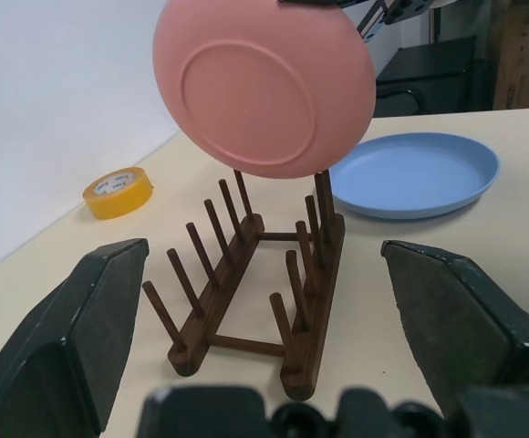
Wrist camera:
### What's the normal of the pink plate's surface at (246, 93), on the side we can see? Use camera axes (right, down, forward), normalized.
[-0.37, 0.68, -0.63]

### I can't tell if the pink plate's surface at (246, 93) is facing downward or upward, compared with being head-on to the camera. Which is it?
down

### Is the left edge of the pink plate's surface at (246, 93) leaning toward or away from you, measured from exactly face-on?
away

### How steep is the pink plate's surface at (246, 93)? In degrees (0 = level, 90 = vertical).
83 deg

